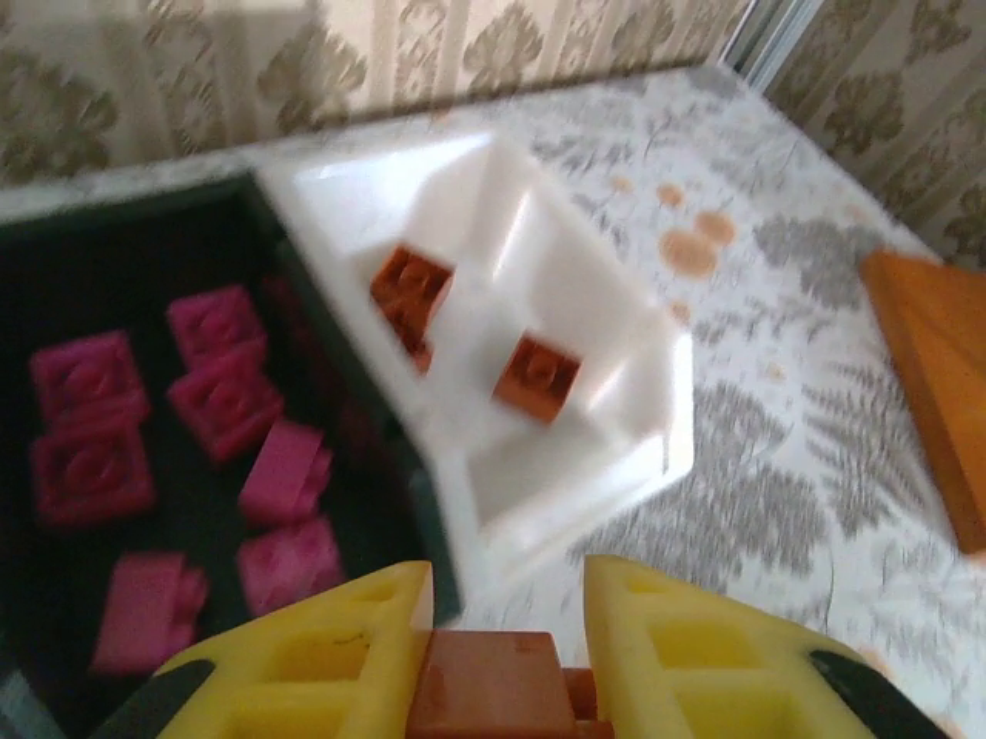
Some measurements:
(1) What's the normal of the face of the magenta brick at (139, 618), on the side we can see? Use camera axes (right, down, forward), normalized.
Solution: (0.27, -0.50, -0.82)
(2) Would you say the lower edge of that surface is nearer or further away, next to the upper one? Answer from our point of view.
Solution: Nearer
